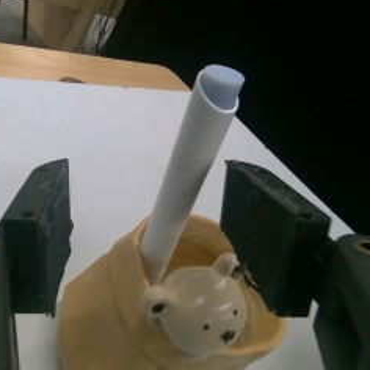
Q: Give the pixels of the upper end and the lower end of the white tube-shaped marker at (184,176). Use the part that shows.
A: (227,67) and (143,279)
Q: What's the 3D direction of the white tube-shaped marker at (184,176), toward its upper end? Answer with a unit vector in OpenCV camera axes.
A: x=0.29, y=-0.74, z=-0.61
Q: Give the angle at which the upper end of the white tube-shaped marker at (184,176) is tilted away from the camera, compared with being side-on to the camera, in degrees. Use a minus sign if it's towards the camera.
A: -41
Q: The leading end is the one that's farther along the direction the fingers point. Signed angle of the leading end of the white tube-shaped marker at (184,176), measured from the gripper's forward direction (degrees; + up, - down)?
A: -67
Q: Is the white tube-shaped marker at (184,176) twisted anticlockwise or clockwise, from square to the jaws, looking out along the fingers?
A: clockwise
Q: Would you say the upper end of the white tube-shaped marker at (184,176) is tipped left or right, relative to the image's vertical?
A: right
